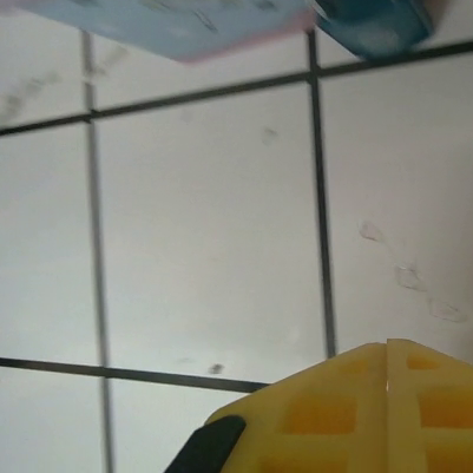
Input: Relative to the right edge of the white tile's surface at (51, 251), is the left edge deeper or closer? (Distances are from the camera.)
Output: Deeper
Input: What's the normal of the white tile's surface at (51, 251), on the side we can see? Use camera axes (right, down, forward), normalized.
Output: x=-0.61, y=0.08, z=-0.78
